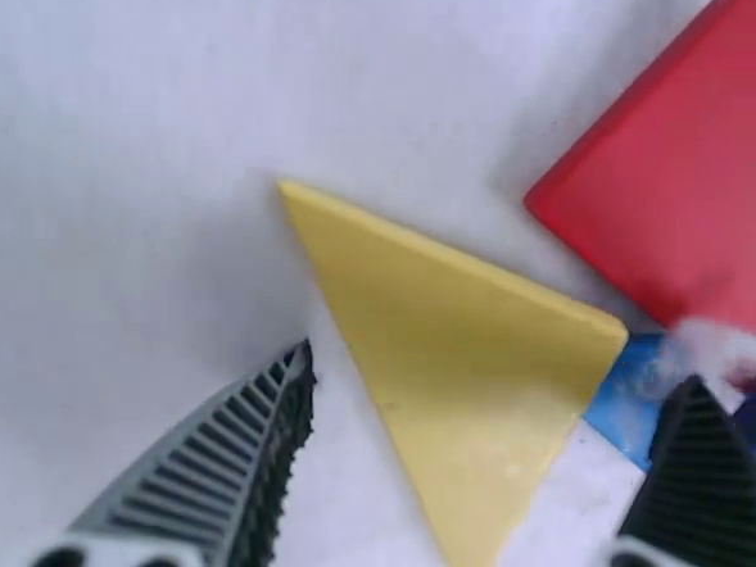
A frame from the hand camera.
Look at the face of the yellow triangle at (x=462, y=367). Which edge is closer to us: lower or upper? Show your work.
Normal (right, down, forward): (-0.04, 0.29, -0.96)
Result: Upper

